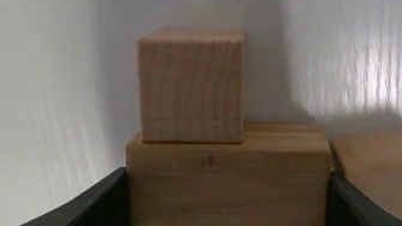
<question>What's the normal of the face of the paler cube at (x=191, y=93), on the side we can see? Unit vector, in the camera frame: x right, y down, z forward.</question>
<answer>[-0.11, 0.23, -0.97]</answer>
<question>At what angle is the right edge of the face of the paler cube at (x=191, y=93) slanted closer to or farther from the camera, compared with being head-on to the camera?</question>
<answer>closer to the camera by 7 deg</answer>
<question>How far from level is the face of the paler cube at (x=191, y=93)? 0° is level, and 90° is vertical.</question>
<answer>3 deg</answer>
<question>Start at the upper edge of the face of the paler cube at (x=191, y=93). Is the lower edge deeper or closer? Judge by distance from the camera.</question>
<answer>deeper</answer>
